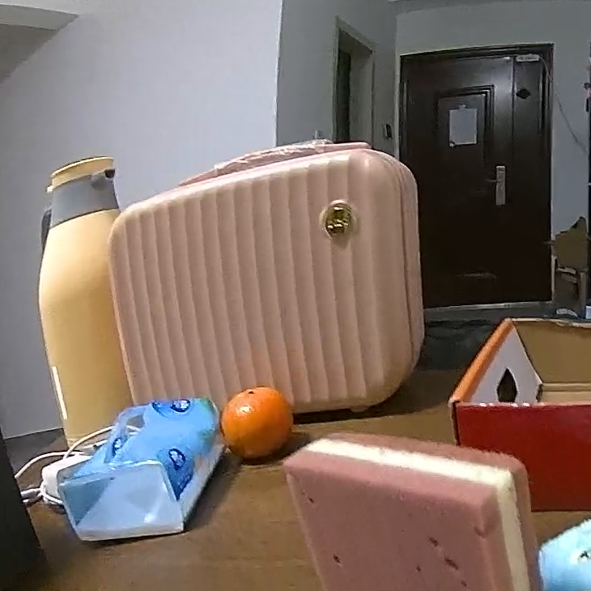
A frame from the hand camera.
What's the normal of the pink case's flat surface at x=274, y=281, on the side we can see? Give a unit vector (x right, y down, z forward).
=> [-0.34, 0.17, -0.93]
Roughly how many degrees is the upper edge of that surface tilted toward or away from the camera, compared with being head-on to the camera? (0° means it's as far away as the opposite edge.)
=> 9 degrees toward the camera
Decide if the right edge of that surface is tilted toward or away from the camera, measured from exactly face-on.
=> Toward the camera
